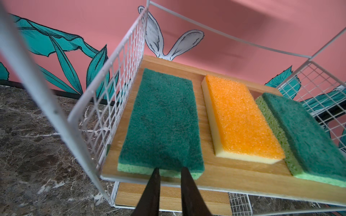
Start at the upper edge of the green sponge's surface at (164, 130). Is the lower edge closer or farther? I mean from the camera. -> closer
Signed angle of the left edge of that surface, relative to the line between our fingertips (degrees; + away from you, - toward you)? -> -11
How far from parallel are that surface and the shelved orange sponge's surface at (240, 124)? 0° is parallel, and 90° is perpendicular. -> 2°
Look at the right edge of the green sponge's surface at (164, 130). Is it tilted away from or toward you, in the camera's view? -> away
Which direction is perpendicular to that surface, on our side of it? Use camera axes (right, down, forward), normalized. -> [0.21, -0.64, -0.74]
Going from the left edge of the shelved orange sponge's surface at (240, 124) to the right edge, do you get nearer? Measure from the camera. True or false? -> false
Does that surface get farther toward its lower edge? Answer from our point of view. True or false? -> false
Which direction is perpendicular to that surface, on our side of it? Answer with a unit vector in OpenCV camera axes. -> [0.23, -0.62, -0.75]
